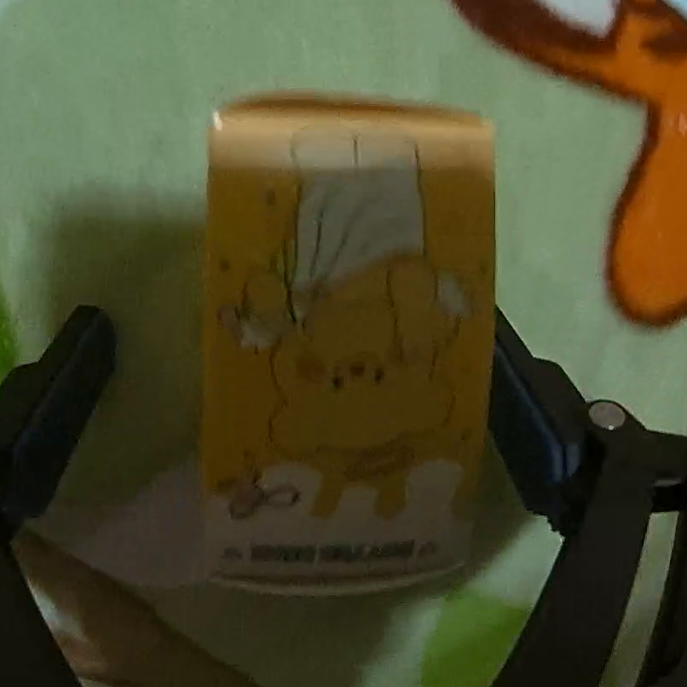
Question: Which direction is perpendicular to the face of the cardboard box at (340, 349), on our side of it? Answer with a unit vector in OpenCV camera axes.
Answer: x=0.14, y=0.21, z=-0.97

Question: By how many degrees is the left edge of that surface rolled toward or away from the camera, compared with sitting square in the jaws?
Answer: 1° toward the camera

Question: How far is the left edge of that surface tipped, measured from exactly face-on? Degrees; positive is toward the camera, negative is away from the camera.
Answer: 8

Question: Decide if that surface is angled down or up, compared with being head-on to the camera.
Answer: down

